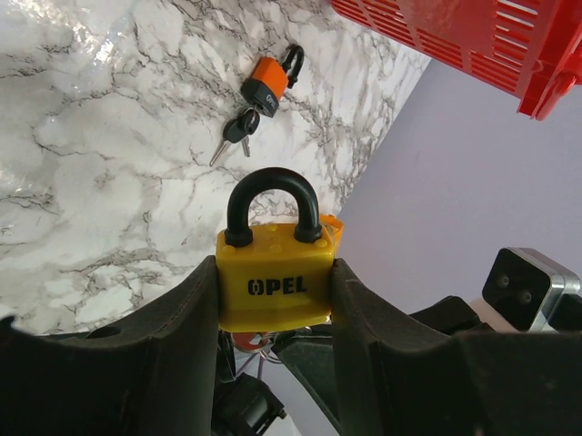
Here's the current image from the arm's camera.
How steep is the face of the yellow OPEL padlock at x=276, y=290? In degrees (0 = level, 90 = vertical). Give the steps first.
Normal (right, down, forward): (0.11, 0.38, -0.92)
Up: (0.78, 0.47, -0.41)
Result: 50°.
